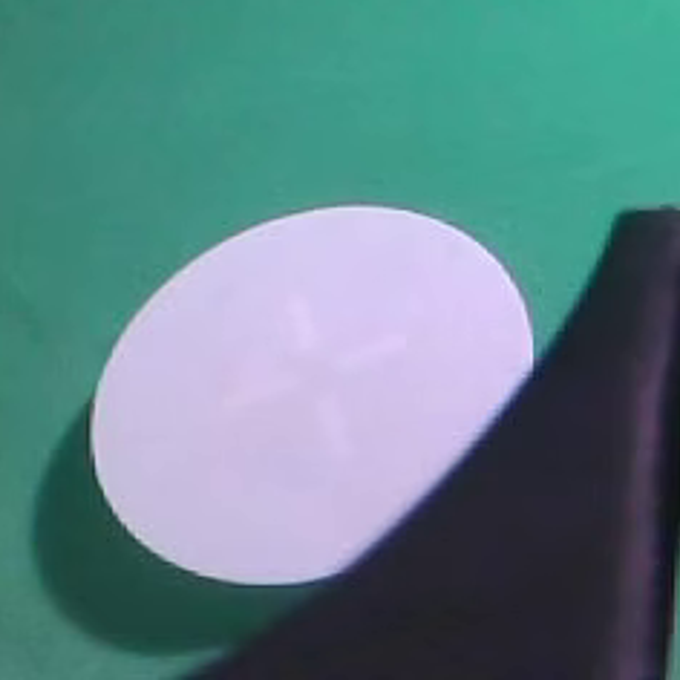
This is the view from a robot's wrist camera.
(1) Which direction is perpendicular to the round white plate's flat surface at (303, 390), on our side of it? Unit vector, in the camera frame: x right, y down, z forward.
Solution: [-0.24, -0.57, -0.78]
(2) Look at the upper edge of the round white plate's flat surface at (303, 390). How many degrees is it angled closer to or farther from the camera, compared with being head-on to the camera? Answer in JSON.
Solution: {"direction": "farther", "degrees": 35}
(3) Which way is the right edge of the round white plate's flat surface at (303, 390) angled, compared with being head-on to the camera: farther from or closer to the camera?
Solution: closer
